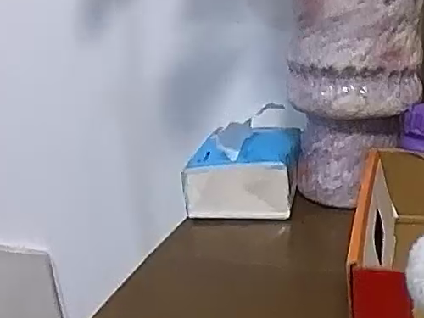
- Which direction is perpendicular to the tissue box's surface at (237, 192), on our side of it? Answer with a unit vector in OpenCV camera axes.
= [-0.22, 0.29, -0.93]
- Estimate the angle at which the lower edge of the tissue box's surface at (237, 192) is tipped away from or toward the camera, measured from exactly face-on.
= Away from the camera by 20 degrees.
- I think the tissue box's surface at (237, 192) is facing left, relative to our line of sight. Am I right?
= Yes.
